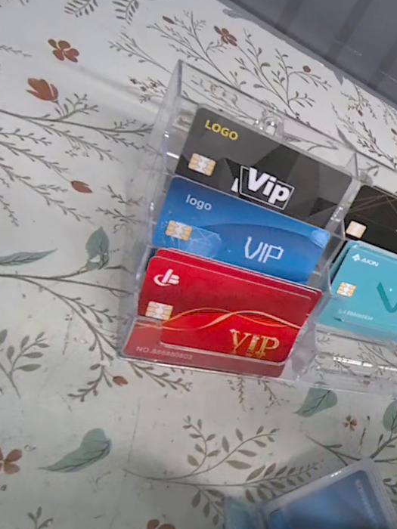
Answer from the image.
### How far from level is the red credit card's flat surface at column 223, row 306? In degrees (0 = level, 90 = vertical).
63 degrees.

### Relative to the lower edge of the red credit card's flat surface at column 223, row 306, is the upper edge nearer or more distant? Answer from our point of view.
Nearer.

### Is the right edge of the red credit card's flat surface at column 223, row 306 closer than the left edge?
Nope.

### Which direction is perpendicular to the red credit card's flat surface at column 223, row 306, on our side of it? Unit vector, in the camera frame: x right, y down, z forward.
x=0.14, y=0.45, z=-0.88

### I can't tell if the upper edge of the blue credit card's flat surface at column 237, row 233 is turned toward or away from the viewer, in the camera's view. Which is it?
Toward.

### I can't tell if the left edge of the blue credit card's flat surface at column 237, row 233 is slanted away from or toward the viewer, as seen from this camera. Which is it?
Toward.

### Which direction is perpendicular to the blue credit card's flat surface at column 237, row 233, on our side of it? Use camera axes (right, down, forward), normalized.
x=0.09, y=0.56, z=-0.83

